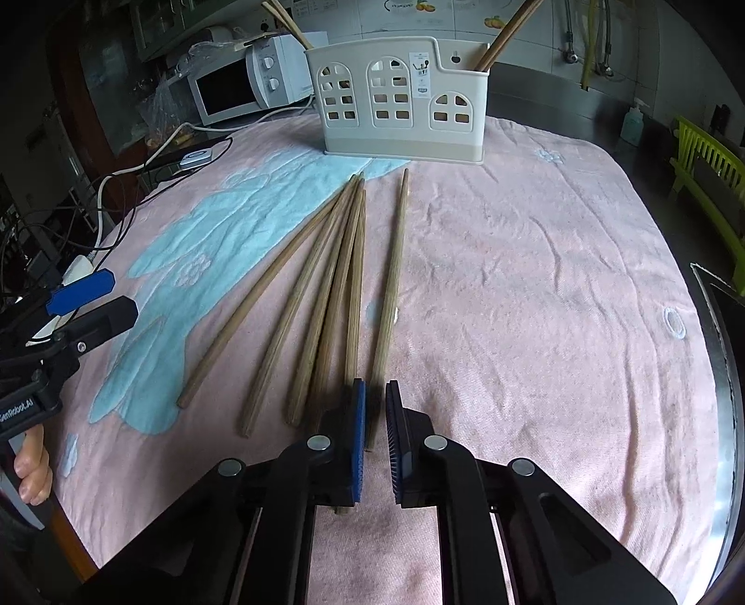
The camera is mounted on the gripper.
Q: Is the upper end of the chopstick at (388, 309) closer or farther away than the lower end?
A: Farther away.
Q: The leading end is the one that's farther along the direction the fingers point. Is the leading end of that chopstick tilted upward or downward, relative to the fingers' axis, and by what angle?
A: 40 degrees up.
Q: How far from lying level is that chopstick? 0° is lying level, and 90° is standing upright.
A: 0 degrees.
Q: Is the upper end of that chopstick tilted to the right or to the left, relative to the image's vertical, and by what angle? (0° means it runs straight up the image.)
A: 8 degrees right.
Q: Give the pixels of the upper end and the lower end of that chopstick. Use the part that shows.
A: (407, 168) and (367, 450)
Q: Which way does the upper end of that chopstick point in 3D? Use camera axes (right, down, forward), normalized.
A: (0.15, -0.78, 0.61)
